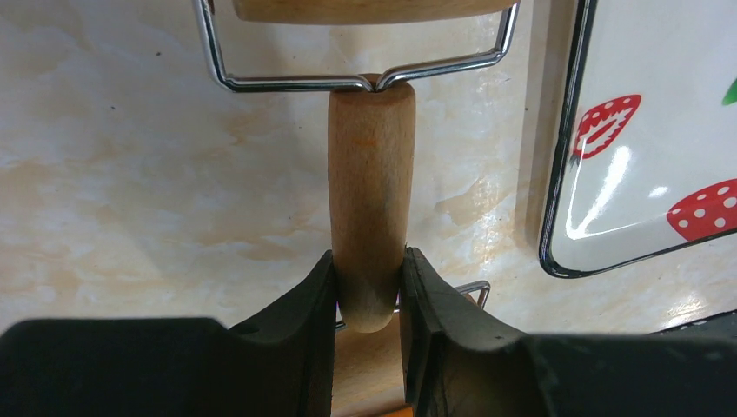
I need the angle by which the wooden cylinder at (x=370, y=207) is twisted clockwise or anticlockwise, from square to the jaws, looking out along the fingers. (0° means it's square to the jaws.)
1° clockwise
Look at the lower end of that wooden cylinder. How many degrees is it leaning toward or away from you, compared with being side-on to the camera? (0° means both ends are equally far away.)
33° away
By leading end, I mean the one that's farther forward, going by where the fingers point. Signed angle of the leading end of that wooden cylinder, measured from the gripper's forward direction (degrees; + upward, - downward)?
70
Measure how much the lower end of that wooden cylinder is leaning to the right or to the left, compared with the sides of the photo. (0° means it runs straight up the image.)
1° left
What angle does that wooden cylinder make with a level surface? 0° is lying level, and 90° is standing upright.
10°
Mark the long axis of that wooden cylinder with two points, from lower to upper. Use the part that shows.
(x=367, y=332) and (x=373, y=82)
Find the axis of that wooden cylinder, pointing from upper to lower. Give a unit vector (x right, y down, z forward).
x=-0.02, y=0.87, z=0.50
